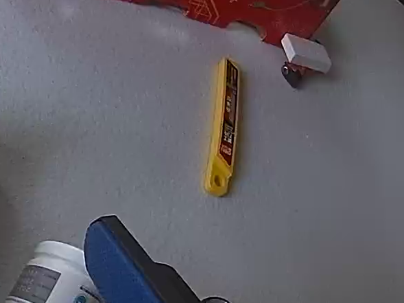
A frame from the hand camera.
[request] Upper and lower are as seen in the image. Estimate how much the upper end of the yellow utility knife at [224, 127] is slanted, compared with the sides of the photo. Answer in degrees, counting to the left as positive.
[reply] -5
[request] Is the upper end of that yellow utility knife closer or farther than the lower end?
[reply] farther
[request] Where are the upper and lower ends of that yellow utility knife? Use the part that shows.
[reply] [227, 58] and [216, 196]
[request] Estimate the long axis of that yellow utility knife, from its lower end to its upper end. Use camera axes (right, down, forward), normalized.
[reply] [0.11, -0.83, 0.54]
